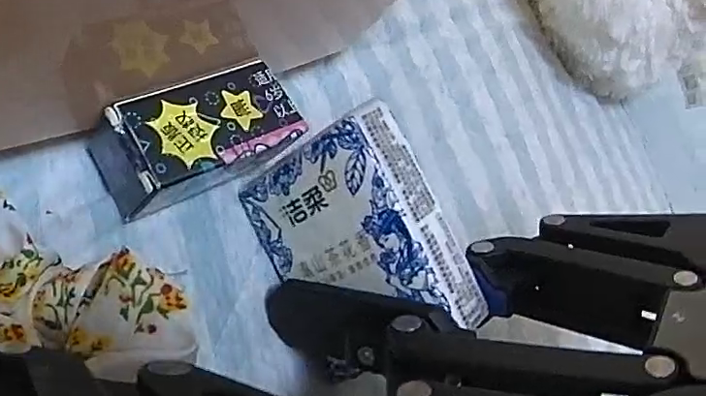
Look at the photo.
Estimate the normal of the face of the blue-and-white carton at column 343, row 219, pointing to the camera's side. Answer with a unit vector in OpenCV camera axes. (-0.50, 0.26, -0.82)
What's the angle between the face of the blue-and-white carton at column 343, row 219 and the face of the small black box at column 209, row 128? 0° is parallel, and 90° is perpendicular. 78°.
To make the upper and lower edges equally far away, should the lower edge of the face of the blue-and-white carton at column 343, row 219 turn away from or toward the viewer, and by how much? Turn it 19° toward the viewer.
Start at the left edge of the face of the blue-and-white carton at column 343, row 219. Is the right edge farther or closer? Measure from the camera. Closer.
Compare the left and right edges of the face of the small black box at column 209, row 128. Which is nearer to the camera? The left edge.
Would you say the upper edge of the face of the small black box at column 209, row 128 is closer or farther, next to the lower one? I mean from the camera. Farther.
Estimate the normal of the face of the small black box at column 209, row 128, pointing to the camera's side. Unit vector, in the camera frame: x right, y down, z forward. (0.59, -0.36, -0.72)
